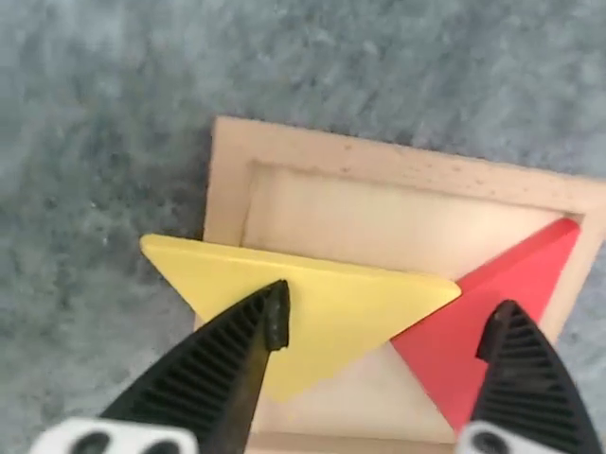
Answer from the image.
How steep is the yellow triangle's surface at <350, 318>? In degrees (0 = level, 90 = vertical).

8 degrees.

